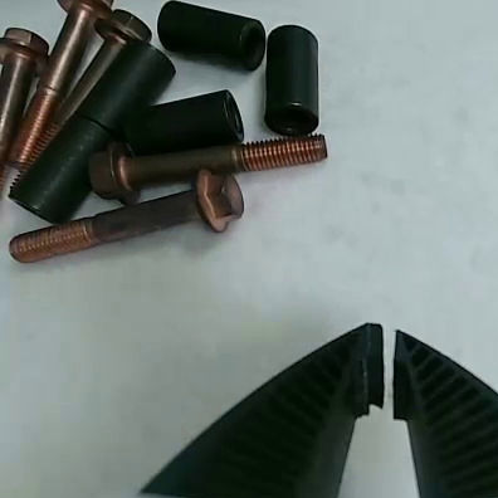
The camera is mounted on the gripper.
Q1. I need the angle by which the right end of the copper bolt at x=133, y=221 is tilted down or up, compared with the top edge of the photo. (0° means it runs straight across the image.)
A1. Up by 14°.

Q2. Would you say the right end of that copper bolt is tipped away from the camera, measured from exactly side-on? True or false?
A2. False.

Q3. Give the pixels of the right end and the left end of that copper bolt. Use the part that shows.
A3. x=241, y=194 and x=10, y=253

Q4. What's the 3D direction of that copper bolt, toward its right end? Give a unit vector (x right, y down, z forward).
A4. (0.91, -0.24, -0.34)

